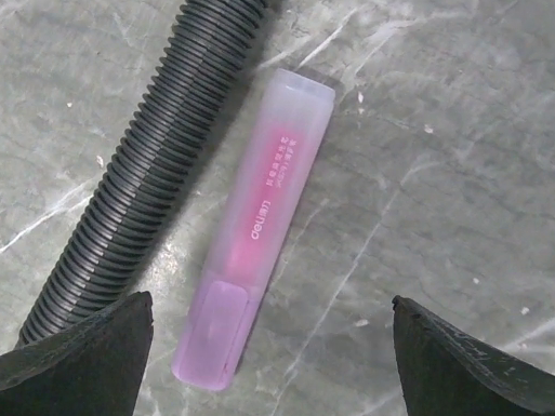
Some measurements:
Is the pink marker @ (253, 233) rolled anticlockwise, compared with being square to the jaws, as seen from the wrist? nope
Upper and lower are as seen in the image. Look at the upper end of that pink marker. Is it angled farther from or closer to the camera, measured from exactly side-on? closer
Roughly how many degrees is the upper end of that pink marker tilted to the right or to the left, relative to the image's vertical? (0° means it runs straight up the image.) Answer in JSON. {"direction": "right", "degrees": 21}
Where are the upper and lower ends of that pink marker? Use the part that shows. (311, 80) and (195, 385)
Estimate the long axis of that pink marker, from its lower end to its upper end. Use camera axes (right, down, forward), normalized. (0.36, -0.93, -0.09)
